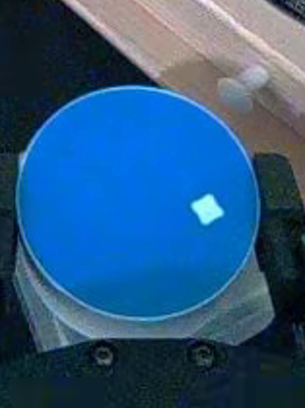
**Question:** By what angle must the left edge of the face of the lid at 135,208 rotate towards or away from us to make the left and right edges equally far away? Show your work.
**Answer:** Normal (right, down, forward): x=0.08, y=-0.42, z=-0.90
Result: Turn it away from us by 4°.

